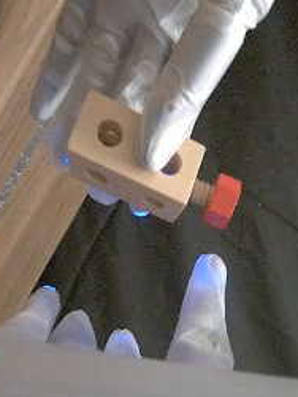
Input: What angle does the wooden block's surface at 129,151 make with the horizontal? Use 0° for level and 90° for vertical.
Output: 90 deg
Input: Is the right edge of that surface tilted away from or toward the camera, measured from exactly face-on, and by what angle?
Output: away from the camera by 2 deg
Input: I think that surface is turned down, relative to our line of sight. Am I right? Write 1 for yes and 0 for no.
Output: 0
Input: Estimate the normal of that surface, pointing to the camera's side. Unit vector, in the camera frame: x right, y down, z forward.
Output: (0.07, -0.36, -0.93)
